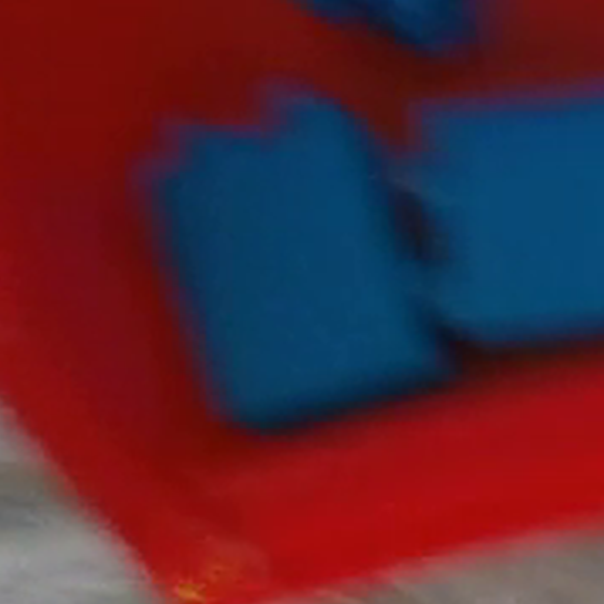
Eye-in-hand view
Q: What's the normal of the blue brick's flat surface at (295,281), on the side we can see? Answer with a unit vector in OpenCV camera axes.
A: [-0.30, -0.19, -0.93]
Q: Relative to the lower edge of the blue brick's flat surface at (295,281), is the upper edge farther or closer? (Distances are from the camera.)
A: Farther.
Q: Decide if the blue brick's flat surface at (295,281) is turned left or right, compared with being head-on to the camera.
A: Left.
